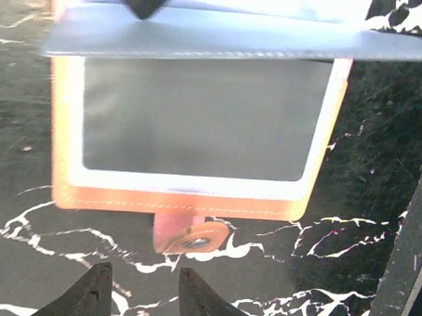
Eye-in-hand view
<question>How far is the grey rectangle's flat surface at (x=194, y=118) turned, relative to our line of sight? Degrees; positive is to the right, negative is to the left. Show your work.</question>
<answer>Normal (right, down, forward): x=0.15, y=0.40, z=-0.91
Result: 7</answer>
